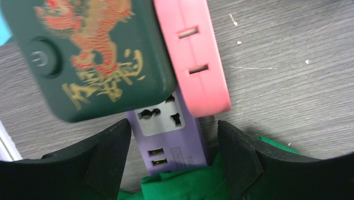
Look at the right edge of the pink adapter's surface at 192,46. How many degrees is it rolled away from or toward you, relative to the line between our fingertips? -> 9° toward.
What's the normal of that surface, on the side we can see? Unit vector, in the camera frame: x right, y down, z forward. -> [-0.15, 0.33, -0.93]
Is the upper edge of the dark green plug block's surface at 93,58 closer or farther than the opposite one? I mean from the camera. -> Closer.
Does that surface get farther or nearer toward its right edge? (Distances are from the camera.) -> Nearer.
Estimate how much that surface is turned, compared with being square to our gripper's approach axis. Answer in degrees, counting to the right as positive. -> -12
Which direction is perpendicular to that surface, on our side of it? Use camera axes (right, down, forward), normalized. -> [-0.18, 0.32, -0.93]
